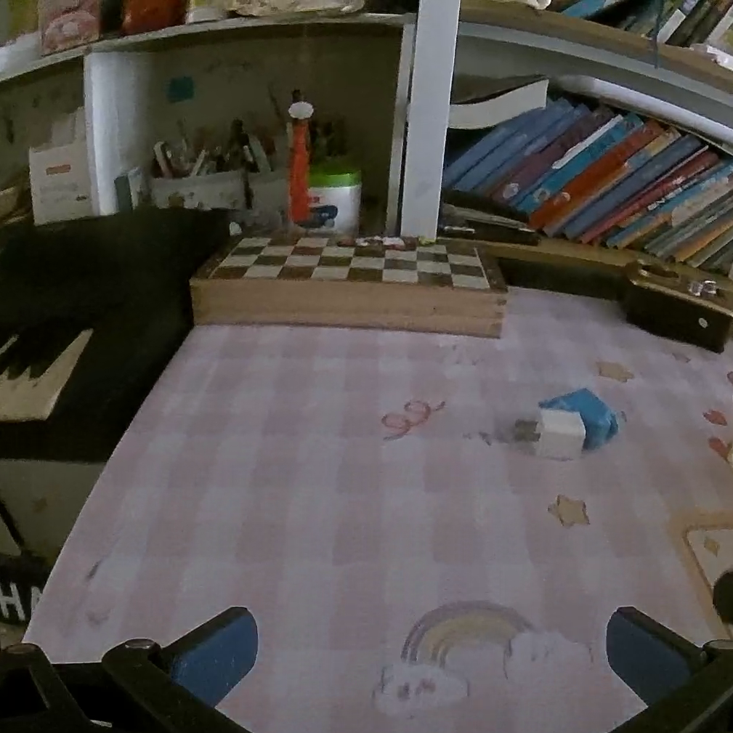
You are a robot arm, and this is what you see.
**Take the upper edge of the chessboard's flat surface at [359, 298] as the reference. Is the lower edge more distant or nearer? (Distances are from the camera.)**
more distant

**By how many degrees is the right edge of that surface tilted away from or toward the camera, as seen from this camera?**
toward by 4 degrees

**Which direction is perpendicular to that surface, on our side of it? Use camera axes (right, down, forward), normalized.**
x=-0.06, y=0.39, z=-0.92

